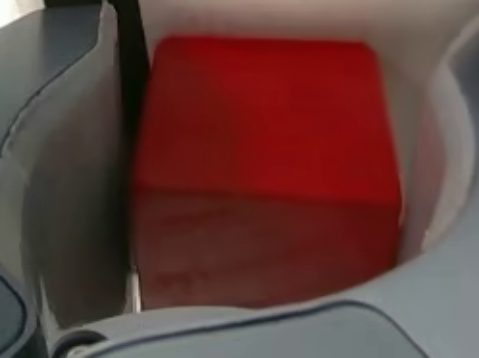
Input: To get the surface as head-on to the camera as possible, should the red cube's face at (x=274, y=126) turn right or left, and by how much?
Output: turn it left by 7°
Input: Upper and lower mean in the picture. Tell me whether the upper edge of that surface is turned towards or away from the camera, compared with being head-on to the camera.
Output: away from the camera
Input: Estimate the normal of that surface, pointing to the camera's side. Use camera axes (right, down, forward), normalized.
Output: (0.05, -0.68, -0.73)
